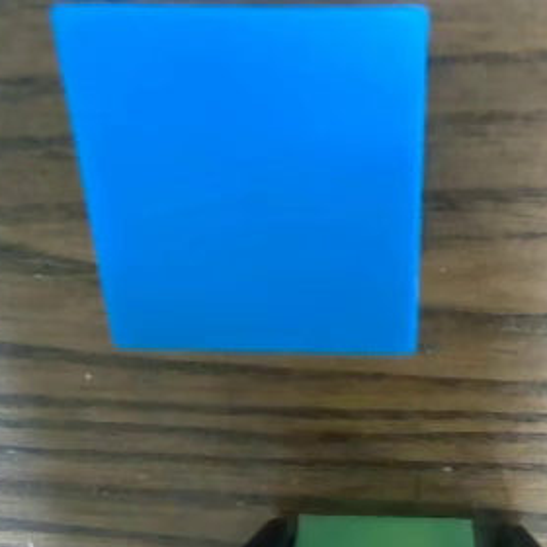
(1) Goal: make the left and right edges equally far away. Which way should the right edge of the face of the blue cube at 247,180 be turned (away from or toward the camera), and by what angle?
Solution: turn it 14° away from the camera
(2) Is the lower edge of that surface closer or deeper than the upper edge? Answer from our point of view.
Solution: deeper
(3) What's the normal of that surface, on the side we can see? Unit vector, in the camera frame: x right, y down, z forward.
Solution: (-0.19, 0.33, -0.92)
